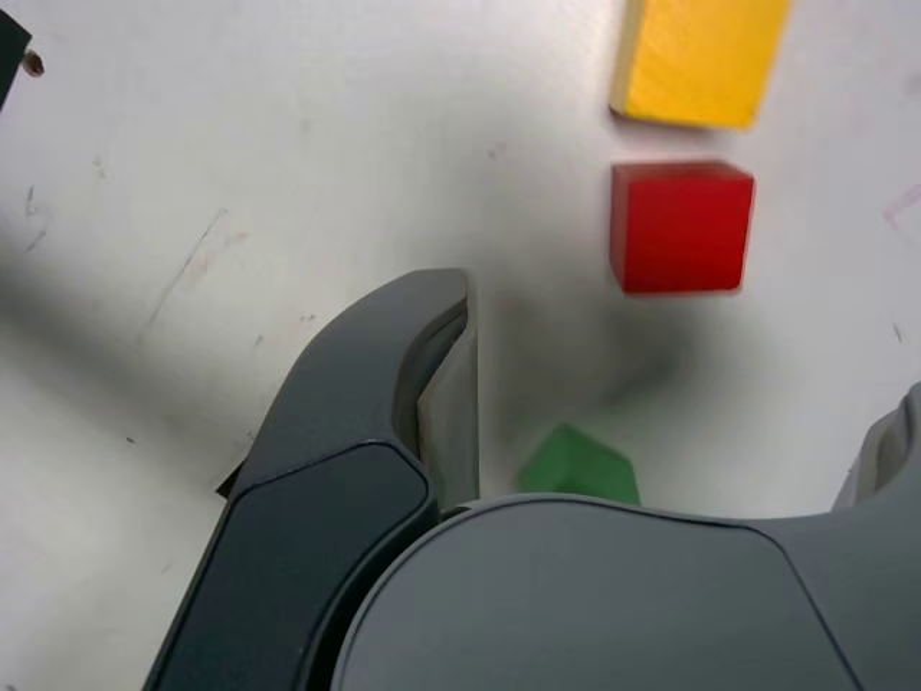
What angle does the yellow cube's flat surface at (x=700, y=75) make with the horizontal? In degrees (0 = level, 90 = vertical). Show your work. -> Normal (right, down, forward): (-0.09, 0.51, -0.85)
Up: (-0.12, 0.44, -0.89)
Result: 5 deg
